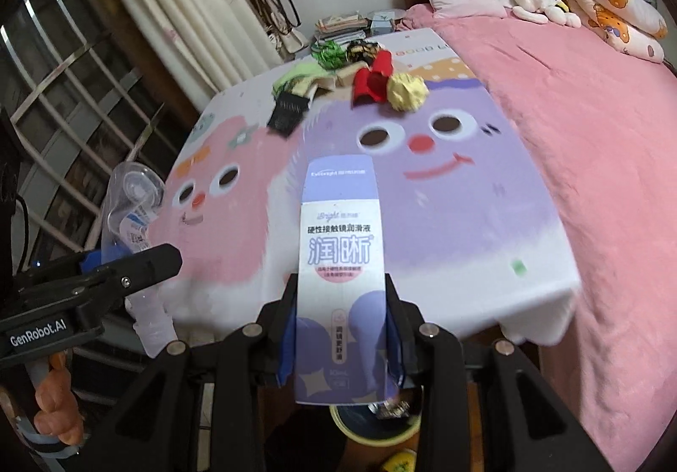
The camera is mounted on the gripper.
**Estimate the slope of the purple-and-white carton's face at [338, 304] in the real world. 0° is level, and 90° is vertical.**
16 degrees

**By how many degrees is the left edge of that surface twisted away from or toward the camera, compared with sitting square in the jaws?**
6 degrees away

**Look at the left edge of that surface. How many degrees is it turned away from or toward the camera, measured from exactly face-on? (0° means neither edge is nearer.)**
6 degrees away

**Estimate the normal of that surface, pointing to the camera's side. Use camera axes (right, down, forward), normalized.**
(-0.11, -0.30, -0.95)

